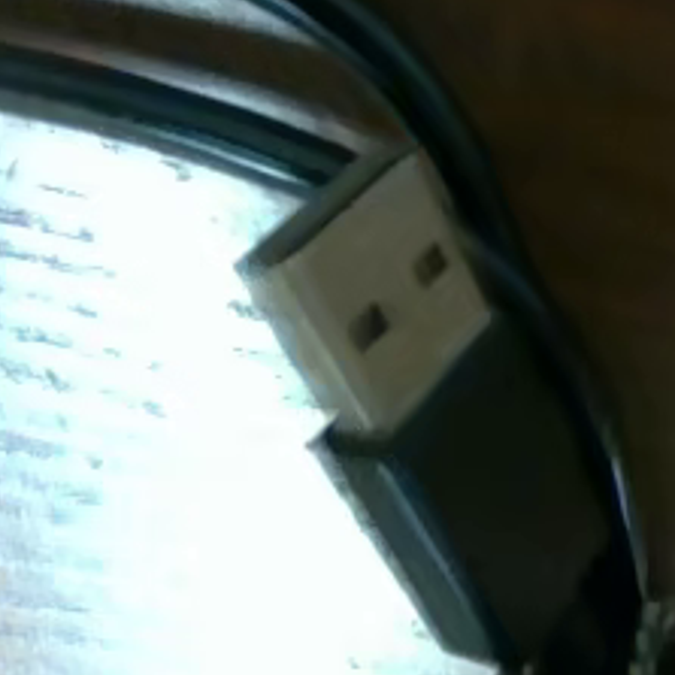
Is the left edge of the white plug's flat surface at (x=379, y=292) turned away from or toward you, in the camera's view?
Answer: Toward.
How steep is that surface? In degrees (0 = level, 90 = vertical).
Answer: 44 degrees.
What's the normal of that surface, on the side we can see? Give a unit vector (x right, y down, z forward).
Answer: [0.45, 0.09, -0.89]
